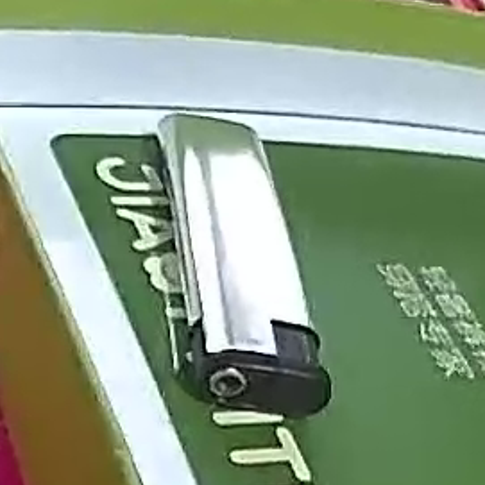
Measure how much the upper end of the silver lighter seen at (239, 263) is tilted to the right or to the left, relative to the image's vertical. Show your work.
Ends: upper (208, 105); lower (263, 422)
Result: to the left by 10°
